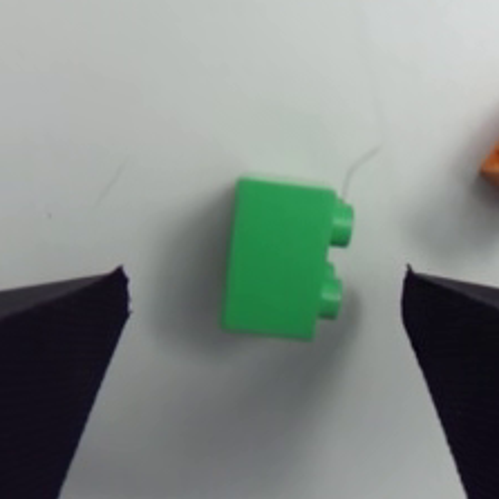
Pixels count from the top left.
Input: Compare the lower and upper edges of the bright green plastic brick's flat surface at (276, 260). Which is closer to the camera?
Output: upper
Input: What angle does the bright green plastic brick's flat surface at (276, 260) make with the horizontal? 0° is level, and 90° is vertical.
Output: 2 deg
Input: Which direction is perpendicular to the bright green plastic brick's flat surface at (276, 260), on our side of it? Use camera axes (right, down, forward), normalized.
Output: (-0.04, 0.17, -0.98)
